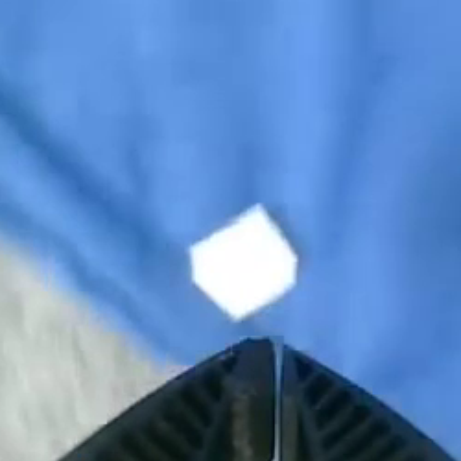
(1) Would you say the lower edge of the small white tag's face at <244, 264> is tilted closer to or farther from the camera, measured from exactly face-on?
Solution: Farther.
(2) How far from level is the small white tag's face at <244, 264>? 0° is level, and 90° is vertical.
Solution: 1 degree.
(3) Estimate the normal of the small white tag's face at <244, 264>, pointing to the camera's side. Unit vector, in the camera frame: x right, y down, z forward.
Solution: x=-0.11, y=0.35, z=-0.93
